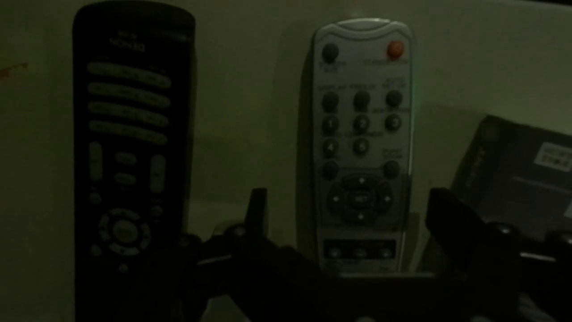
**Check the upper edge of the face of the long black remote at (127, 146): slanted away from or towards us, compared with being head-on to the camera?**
Towards.

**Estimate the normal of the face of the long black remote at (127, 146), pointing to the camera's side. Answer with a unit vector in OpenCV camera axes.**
(-0.06, 0.25, -0.97)

